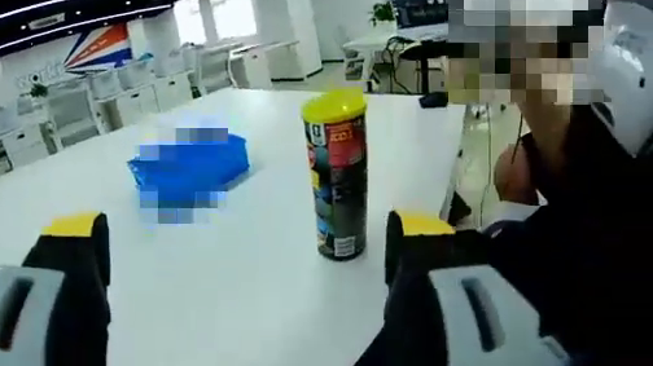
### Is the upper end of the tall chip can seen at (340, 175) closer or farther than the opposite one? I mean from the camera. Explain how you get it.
Ends: upper (332, 90); lower (342, 260)
Axis, lower to upper (right, down, forward): [-0.09, -0.84, -0.54]
Result: Closer.

